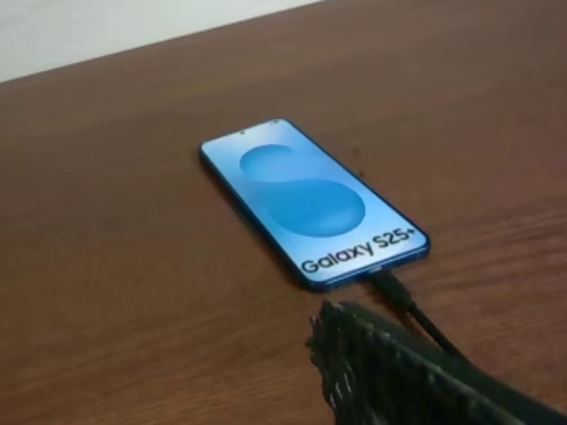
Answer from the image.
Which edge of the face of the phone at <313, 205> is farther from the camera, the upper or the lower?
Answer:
the upper edge
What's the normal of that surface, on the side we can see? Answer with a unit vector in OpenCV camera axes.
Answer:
x=-0.03, y=-0.74, z=-0.67
